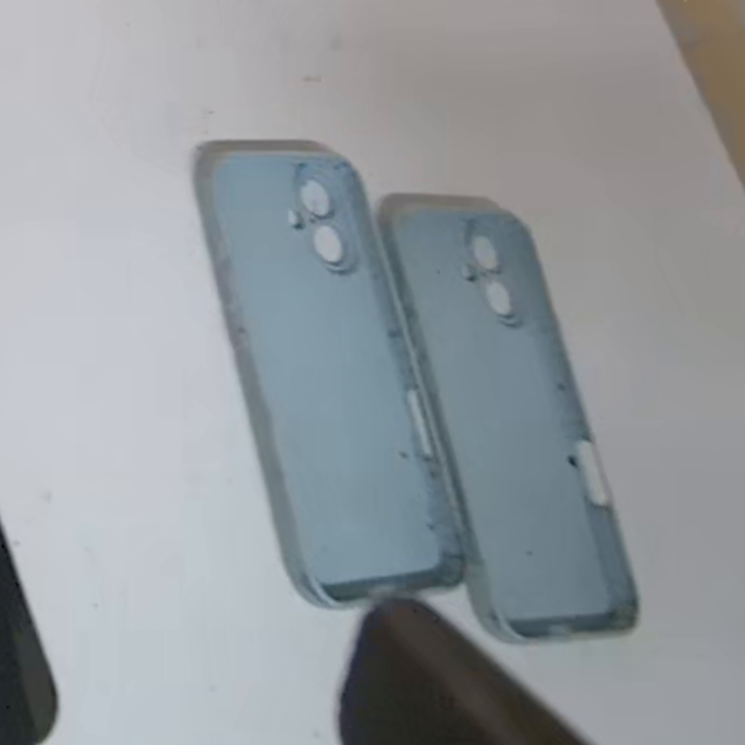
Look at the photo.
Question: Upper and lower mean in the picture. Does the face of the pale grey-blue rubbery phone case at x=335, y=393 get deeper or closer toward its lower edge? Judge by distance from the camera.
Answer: Closer

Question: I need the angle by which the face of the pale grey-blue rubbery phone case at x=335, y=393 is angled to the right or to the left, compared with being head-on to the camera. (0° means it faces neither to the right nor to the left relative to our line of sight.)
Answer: Right by 45°

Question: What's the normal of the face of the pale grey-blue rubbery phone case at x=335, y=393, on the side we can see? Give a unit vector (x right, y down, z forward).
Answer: [0.70, -0.22, -0.68]

